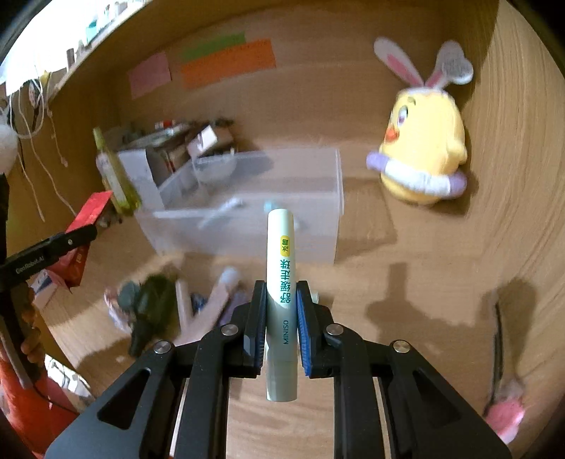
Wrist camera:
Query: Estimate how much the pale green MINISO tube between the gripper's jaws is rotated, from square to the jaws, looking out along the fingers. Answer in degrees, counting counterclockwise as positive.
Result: 1
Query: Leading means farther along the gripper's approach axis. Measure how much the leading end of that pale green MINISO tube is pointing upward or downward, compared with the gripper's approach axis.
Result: Up by 53 degrees.
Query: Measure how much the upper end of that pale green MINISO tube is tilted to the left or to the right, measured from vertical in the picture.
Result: Left by 1 degree.
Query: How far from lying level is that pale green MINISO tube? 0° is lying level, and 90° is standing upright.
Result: 26 degrees.
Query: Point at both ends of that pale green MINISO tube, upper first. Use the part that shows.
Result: (279, 208) and (282, 402)
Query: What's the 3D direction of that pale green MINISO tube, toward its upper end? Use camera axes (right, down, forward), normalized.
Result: x=-0.02, y=-0.92, z=0.40
